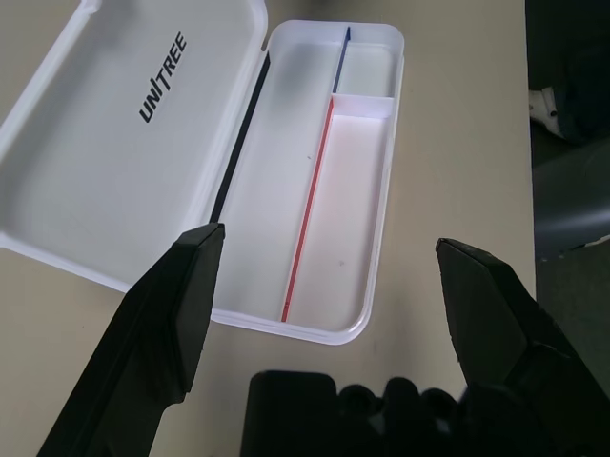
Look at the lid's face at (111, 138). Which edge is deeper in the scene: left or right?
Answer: the right edge
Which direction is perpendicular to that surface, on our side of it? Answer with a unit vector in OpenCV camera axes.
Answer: x=0.90, y=-0.01, z=-0.44
